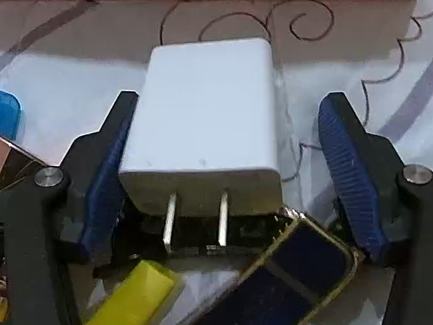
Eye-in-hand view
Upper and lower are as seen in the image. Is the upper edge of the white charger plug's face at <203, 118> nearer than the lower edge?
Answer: no
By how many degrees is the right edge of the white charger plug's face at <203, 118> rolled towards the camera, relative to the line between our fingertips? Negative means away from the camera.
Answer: 6
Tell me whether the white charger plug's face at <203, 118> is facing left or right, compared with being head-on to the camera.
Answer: left
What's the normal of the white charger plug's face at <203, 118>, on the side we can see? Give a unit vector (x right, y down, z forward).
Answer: (-0.13, -0.57, -0.81)
